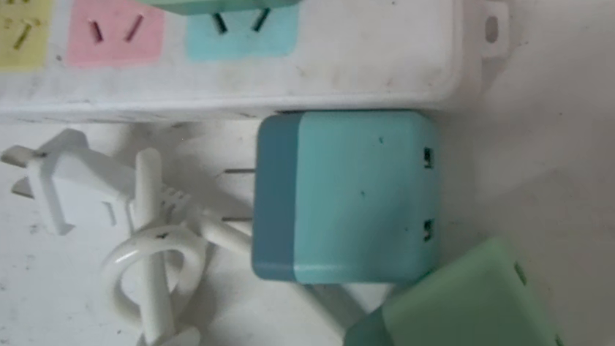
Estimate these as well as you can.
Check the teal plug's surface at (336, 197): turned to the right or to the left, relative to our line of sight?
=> to the left
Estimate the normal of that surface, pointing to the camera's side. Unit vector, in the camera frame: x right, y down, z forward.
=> [-0.45, -0.01, -0.89]
